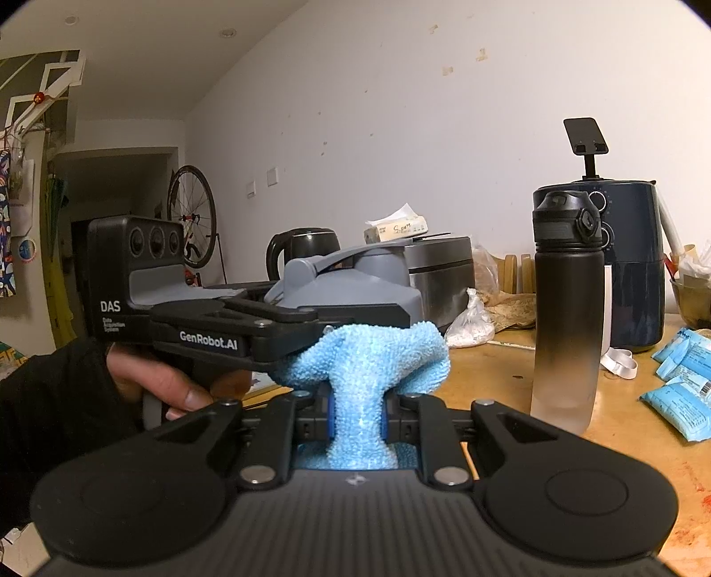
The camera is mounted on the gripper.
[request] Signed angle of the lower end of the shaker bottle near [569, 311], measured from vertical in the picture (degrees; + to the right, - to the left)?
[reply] -4
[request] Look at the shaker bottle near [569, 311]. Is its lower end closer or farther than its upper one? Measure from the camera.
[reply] farther
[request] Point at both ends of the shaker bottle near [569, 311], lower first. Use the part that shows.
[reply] [552, 431] and [567, 190]
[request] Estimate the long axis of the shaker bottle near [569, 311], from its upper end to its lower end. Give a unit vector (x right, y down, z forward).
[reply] x=0.10, y=0.98, z=0.18
